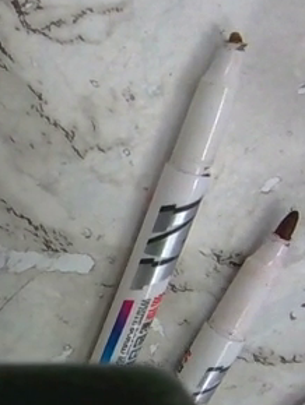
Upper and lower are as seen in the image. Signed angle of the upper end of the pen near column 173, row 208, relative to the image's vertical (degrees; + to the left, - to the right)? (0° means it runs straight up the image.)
-21
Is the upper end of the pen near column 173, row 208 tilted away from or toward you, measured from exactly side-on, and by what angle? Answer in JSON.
{"direction": "toward", "degrees": 15}
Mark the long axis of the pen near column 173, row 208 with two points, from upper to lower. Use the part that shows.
column 240, row 33 and column 111, row 369
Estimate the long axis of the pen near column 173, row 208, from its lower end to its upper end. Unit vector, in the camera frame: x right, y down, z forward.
(0.31, -0.92, -0.25)
